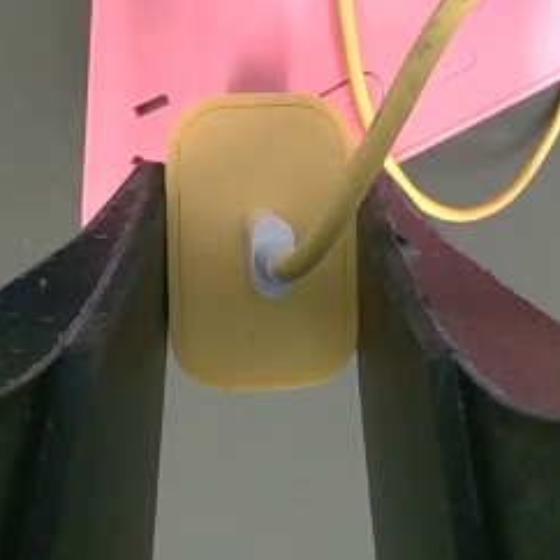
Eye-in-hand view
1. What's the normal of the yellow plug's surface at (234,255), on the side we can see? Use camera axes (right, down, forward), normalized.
[0.08, 0.23, -0.97]
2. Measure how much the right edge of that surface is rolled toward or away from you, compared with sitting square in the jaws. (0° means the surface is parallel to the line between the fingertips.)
4 degrees away from me
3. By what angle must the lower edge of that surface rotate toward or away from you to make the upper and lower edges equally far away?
Turn it 12 degrees toward me
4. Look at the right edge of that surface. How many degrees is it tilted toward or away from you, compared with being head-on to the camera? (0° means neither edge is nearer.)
2 degrees away from me
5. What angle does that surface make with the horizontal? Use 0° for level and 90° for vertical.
11 degrees
